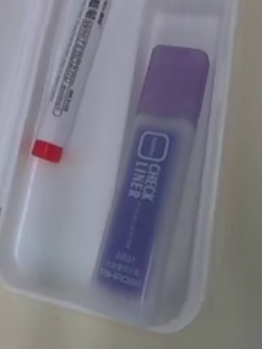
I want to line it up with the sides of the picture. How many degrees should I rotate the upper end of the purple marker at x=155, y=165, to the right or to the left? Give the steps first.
Ends: upper x=184, y=46; lower x=122, y=294
Result: turn it left by 14°
